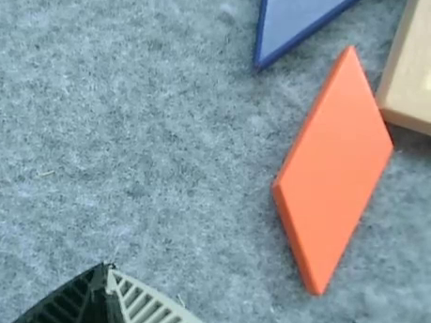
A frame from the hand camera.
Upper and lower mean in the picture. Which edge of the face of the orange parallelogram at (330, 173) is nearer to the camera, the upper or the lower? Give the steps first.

Normal (right, down, forward): (0.14, -0.21, -0.97)
Result: lower

